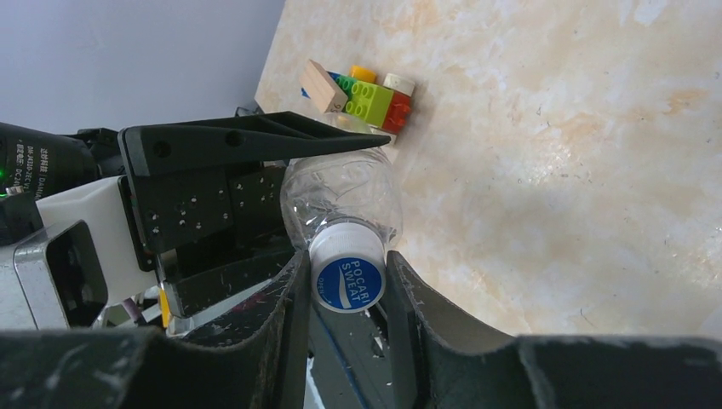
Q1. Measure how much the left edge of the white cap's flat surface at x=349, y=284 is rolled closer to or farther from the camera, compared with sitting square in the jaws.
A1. 4 degrees closer.

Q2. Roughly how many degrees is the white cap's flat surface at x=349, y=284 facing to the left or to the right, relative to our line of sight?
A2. 4 degrees right.

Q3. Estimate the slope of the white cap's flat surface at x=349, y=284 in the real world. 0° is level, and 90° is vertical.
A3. 64 degrees.

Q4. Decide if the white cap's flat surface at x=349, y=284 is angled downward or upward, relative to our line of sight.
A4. Down.

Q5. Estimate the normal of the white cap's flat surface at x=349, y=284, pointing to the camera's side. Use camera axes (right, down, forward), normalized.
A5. (0.08, 0.40, -0.91)

